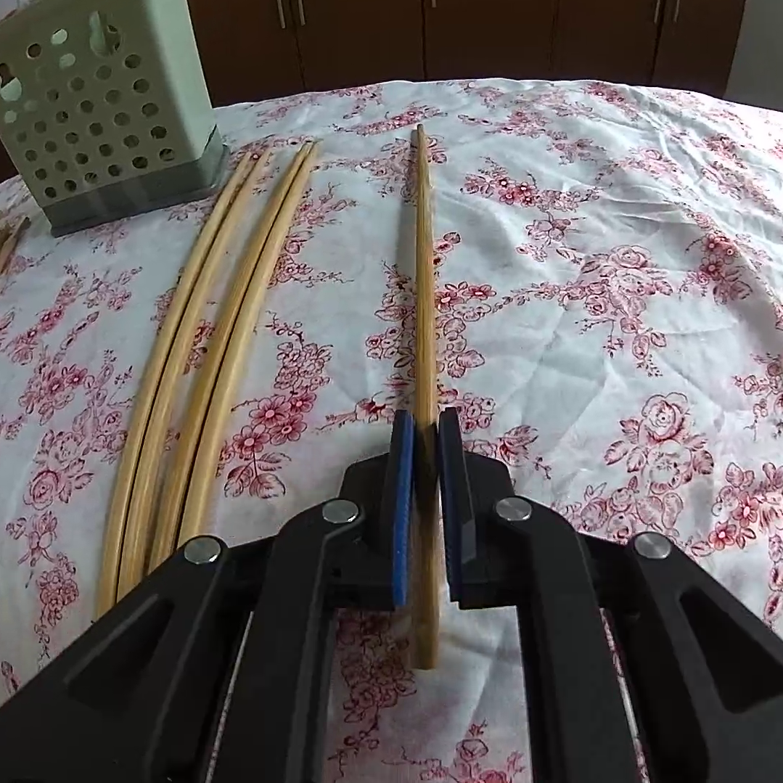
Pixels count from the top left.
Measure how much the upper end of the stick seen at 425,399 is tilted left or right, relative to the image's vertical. 0 deg.
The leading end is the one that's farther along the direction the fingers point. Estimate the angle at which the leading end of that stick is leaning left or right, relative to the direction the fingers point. Left by 1 deg.
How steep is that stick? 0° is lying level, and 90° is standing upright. 0 deg.
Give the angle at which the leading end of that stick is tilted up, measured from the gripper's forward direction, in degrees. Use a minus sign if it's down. 34
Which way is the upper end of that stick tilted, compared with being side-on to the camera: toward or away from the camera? Away.
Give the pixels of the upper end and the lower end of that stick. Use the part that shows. 424,124 and 428,669
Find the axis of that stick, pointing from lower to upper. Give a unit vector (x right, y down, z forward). x=0.04, y=-0.86, z=0.51
